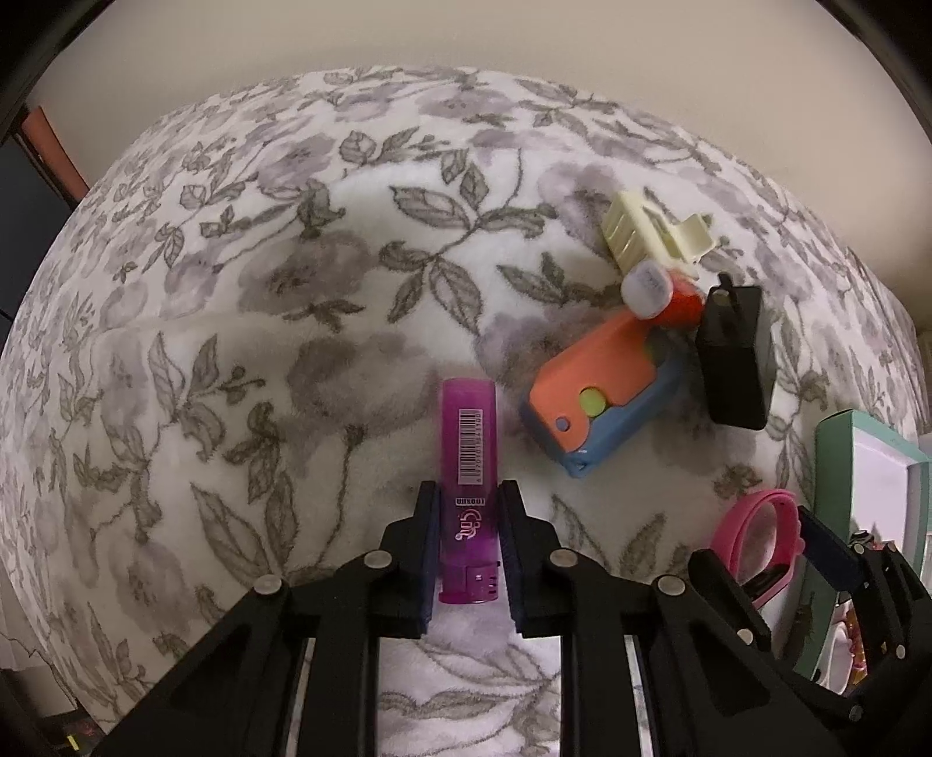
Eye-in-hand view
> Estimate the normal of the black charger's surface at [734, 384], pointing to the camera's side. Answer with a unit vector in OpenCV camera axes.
x=-0.58, y=0.73, z=-0.35
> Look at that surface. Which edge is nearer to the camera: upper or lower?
Upper.
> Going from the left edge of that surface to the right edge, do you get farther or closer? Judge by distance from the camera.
Closer.
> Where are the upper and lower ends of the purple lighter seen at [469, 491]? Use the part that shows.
[470, 378] and [467, 603]
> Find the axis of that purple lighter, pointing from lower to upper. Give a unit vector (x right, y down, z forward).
x=0.01, y=-0.96, z=0.27
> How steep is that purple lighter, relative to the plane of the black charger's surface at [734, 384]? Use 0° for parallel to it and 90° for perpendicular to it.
54 degrees.
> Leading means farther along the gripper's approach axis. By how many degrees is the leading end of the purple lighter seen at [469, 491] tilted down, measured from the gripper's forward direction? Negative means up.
-62
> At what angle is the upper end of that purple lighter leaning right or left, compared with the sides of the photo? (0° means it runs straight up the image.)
1 degree right.
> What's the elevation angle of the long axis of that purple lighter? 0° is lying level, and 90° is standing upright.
4 degrees.
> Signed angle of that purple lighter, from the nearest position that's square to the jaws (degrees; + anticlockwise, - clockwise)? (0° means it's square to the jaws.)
0
